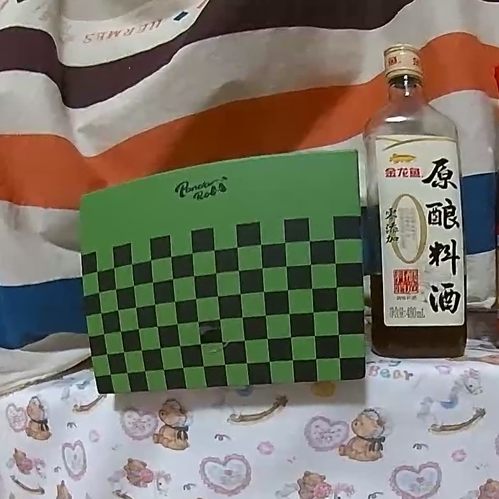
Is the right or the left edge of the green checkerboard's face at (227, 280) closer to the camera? right
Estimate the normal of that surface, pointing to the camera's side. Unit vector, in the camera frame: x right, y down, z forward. (-0.20, -0.06, -0.98)
